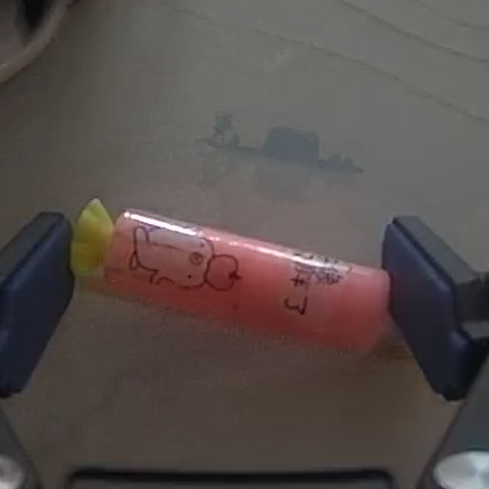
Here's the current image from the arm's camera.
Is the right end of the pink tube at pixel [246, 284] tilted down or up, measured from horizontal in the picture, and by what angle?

15 degrees down

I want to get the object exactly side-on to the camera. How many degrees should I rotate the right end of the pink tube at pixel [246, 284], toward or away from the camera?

Turn it 5 degrees toward the camera

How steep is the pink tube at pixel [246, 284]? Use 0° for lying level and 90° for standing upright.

14 degrees

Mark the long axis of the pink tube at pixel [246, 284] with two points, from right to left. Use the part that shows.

[387, 320] and [105, 243]

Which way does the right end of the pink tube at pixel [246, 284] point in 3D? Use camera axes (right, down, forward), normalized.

[0.96, 0.27, 0.07]

